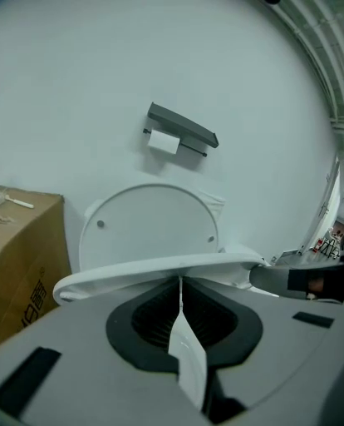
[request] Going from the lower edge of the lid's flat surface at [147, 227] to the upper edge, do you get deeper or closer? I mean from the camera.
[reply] Closer.
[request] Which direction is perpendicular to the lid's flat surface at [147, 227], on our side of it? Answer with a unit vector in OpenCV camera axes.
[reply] [0.29, 0.26, -0.92]
